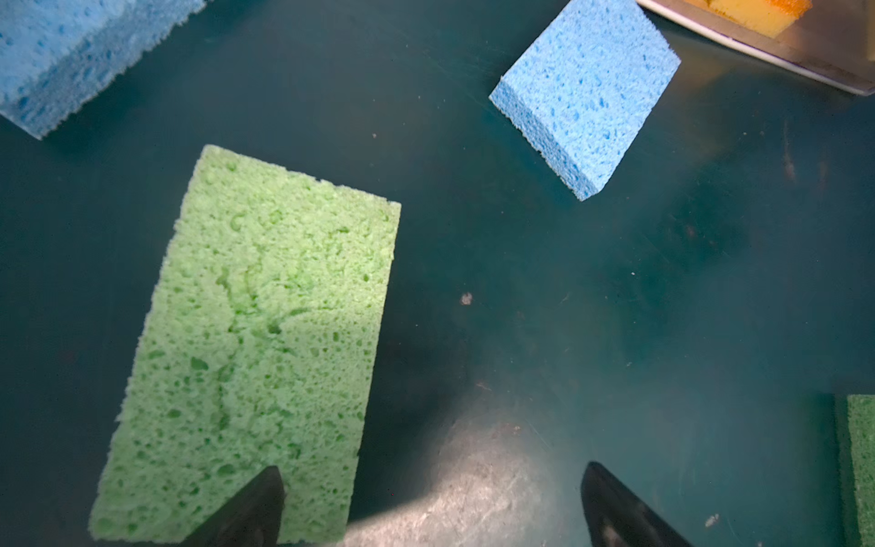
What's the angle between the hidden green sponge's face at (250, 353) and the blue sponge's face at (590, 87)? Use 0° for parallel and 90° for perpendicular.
1°.
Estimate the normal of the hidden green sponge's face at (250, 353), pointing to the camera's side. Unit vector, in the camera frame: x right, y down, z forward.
[0.31, -0.20, -0.93]
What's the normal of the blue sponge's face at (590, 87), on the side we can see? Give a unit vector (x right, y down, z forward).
[0.31, -0.18, -0.93]
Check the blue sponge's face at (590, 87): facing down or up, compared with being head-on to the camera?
Up.
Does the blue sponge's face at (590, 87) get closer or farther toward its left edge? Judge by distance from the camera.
Closer.
